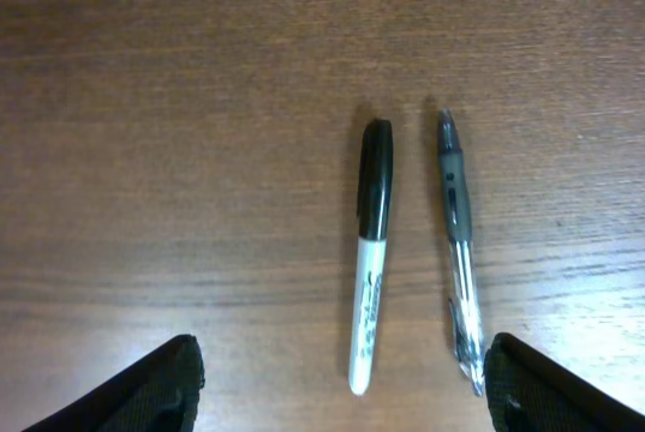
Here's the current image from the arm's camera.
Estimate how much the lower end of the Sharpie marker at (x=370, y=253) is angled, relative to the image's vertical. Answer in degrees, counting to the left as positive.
5
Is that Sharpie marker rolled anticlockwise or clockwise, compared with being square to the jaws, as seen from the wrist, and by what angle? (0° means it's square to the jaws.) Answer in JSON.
{"direction": "clockwise", "degrees": 3}
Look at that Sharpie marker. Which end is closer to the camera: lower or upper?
Upper.
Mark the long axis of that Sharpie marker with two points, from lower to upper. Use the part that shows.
(x=358, y=395) and (x=381, y=119)
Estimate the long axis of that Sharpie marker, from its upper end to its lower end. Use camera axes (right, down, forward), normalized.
x=-0.04, y=0.95, z=0.29
